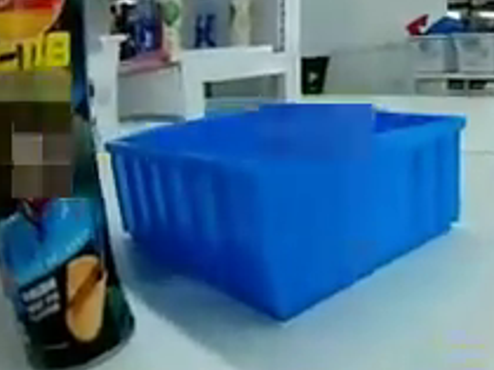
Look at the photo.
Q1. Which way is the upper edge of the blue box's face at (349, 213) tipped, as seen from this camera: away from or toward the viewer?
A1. Toward.

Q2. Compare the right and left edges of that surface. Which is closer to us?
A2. Left.

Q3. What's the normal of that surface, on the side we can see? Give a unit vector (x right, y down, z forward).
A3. (0.55, 0.22, -0.80)

